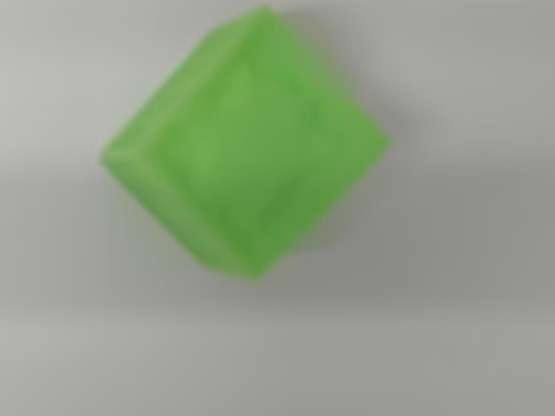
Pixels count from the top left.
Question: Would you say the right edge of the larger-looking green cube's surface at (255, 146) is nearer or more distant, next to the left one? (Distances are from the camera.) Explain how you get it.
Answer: Normal (right, down, forward): (0.31, 0.02, -0.95)
Result: more distant

